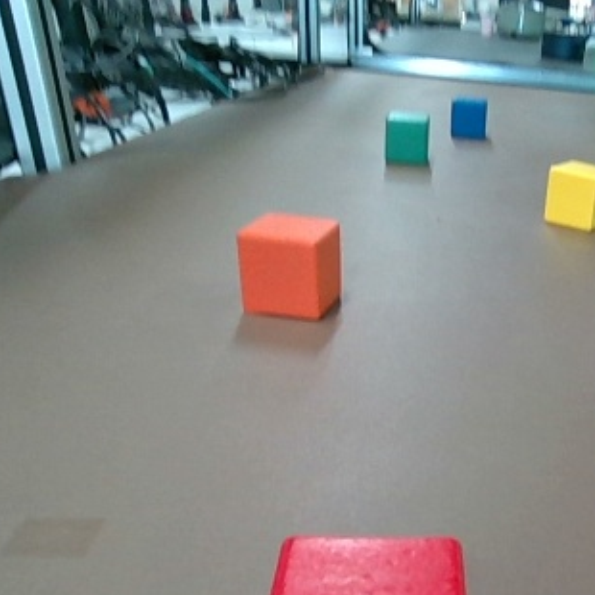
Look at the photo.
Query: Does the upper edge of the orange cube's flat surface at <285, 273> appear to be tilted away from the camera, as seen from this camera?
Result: no
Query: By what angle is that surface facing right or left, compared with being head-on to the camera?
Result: 22 degrees left
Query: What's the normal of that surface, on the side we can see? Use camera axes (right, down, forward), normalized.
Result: (-0.34, 0.34, -0.88)
